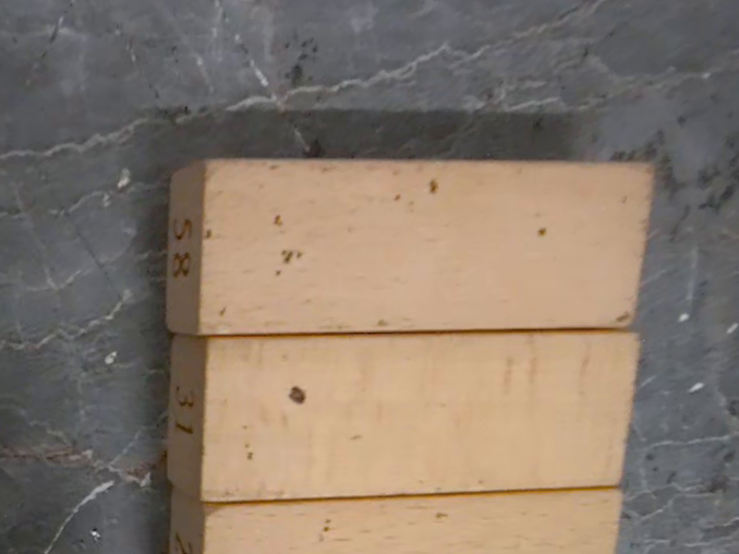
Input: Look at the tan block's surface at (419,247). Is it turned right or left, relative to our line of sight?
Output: Right.
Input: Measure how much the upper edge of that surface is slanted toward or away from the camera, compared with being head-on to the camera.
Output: 1 degree away.
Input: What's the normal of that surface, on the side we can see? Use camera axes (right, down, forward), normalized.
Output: (0.57, 0.01, -0.82)
